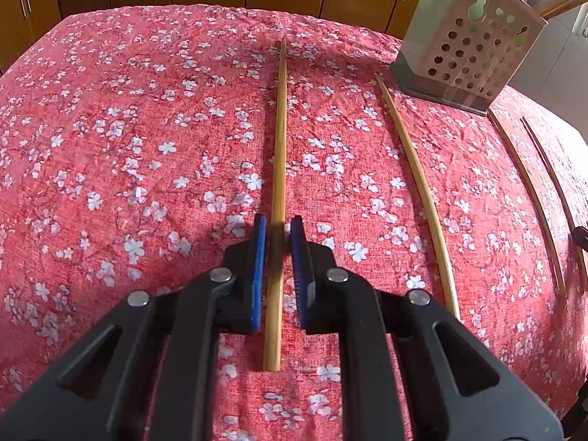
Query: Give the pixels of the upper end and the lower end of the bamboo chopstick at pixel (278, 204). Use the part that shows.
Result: (284, 35) and (271, 370)
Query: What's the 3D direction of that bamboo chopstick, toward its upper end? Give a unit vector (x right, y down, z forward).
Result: [0.00, -0.90, 0.43]
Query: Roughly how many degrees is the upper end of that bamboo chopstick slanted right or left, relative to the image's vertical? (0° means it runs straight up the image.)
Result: right by 2°
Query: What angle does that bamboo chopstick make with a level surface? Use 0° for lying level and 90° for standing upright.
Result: 0°
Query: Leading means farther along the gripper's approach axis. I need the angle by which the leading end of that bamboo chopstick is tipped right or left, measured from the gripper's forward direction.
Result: right by 3°
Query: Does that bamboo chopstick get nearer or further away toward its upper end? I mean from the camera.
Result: further away
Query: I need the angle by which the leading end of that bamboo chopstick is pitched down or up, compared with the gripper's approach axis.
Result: up by 36°
